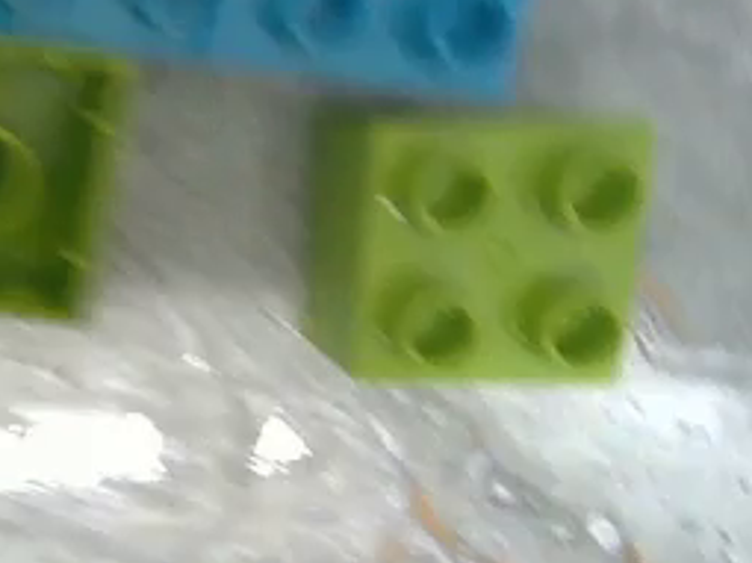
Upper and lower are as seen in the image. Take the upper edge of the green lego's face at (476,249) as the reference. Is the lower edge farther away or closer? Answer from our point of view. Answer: farther away
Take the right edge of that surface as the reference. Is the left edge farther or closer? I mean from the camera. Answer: closer
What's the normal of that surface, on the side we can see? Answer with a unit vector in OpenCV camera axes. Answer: (0.29, 0.20, -0.94)
